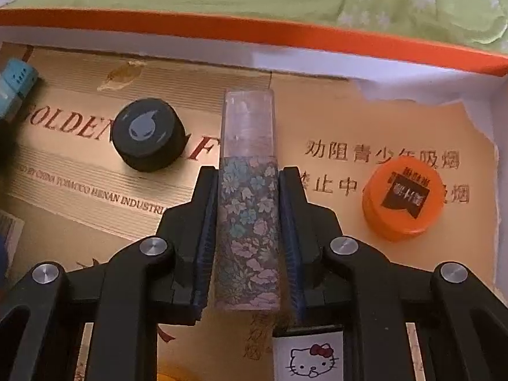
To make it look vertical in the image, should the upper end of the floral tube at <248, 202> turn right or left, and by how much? 0°
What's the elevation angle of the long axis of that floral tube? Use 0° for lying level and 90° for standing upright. 3°
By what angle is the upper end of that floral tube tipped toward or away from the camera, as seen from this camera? Away by 20°
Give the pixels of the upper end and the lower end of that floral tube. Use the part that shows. <248, 89> and <247, 315>
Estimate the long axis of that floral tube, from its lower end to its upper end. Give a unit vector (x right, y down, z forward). (0.00, -0.94, 0.34)
